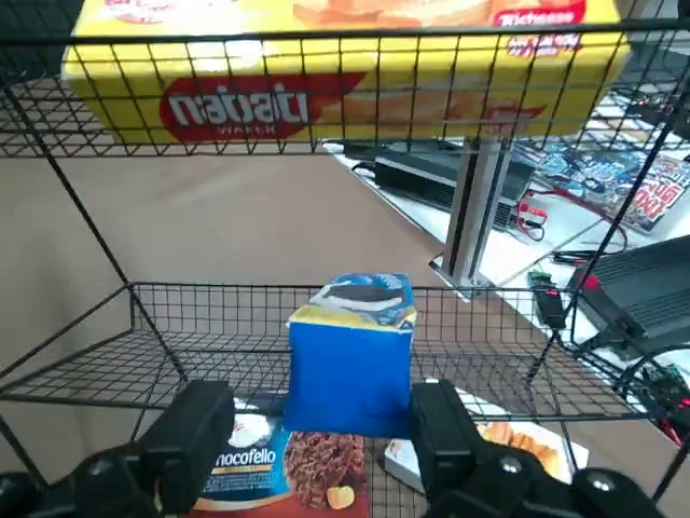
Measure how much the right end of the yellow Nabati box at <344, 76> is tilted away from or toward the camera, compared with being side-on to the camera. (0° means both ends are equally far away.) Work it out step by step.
Ends: right <624, 69>; left <65, 85>
Axis, left to right (right, down, forward): [1.00, 0.00, -0.08]
Result: toward the camera by 6°
